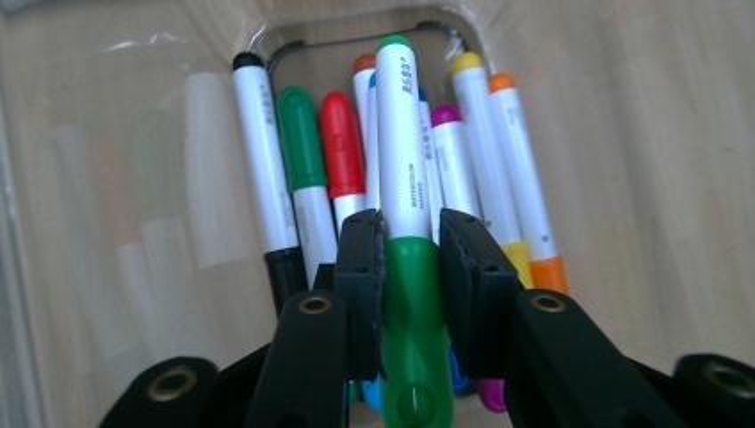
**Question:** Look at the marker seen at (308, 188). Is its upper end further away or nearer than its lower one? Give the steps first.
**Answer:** Ends: upper (291, 86); lower (324, 285)
Axis, lower to upper (right, down, forward): (-0.18, -0.97, 0.13)
Result: Further away.

